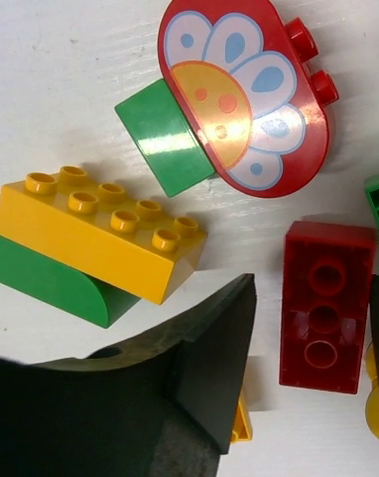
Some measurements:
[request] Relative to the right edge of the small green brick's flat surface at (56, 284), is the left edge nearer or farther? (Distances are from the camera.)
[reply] Farther.
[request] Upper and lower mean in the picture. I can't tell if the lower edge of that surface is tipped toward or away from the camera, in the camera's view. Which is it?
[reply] Away from the camera.
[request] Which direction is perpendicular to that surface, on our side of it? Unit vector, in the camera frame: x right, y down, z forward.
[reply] [-0.39, 0.31, -0.86]
